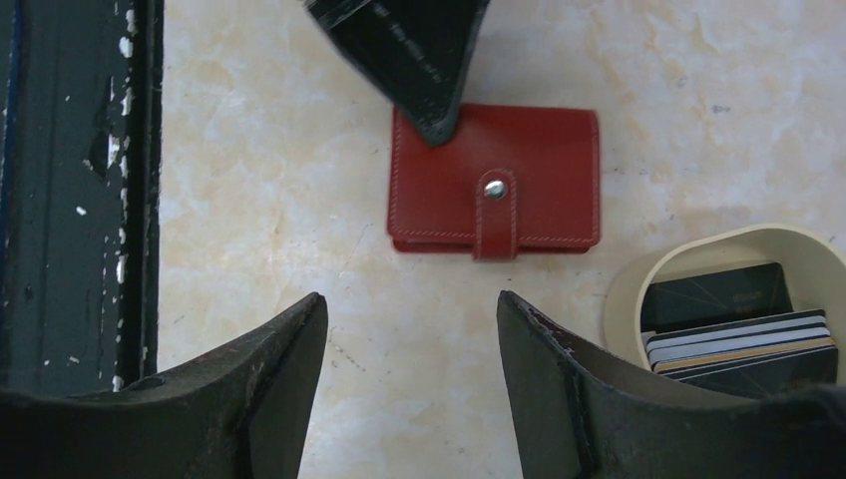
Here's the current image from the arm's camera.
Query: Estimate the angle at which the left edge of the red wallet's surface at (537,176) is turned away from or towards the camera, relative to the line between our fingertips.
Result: 1 degree away from the camera
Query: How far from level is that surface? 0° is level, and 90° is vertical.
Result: 1 degree
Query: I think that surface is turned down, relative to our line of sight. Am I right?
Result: nope
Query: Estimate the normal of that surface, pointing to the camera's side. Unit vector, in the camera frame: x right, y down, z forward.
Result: (-0.01, -0.14, -0.99)
